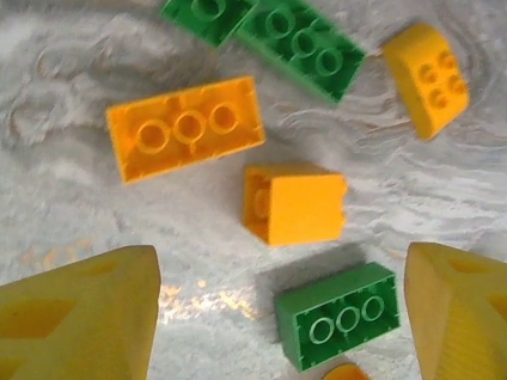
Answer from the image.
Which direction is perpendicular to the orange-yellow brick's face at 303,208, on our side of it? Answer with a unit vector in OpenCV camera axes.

(0.39, 0.21, -0.90)

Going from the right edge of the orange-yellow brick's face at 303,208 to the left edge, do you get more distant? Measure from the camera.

No

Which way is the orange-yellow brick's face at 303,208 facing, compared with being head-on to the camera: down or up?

Down

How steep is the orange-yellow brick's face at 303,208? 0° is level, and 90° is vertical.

1 degree

